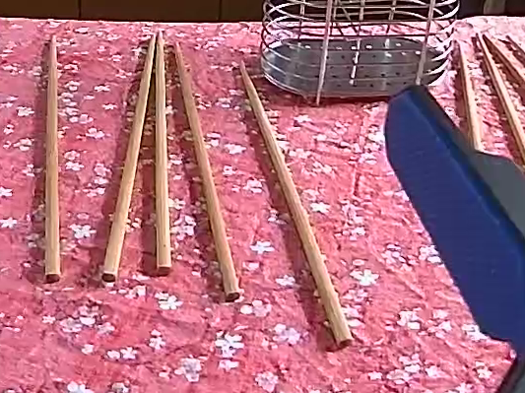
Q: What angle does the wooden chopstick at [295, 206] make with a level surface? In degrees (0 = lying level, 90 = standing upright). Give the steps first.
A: Ends: upper [240, 64]; lower [346, 345]
Axis, lower to upper (right, down, forward): x=-0.21, y=-0.65, z=0.73
Up: x=0.09, y=-0.77, z=-0.63
Result: 1°.
